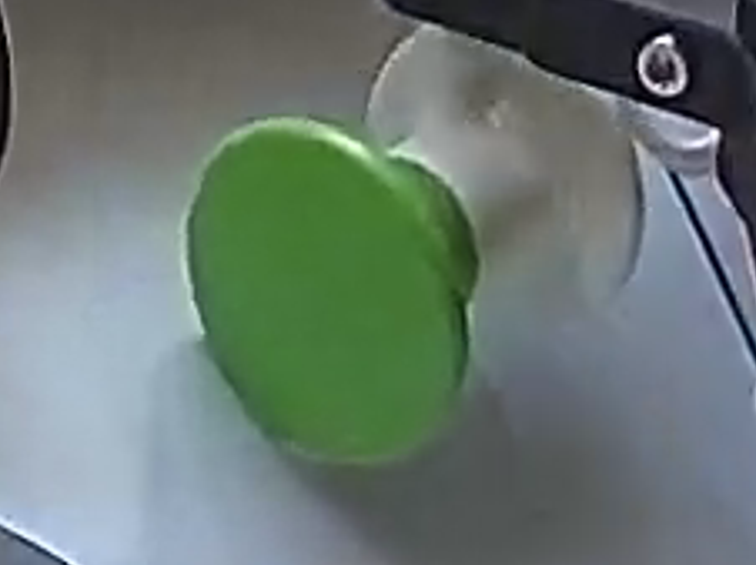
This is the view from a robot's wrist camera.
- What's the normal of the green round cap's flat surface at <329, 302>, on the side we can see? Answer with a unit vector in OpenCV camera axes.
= [-0.51, 0.44, -0.74]
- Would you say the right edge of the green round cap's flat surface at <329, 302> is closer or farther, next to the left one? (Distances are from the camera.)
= Closer
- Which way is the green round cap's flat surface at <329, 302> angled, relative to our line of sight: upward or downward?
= Downward
